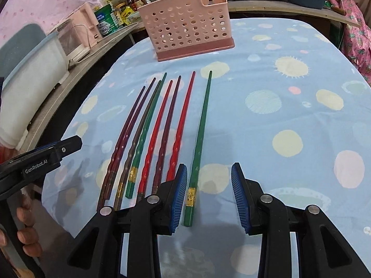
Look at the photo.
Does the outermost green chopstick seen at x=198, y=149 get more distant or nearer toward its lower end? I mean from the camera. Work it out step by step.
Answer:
Ends: lower x=187, y=227; upper x=211, y=70
Axis, upper to lower (right, down, forward): [-0.18, 0.83, -0.53]
Result: nearer
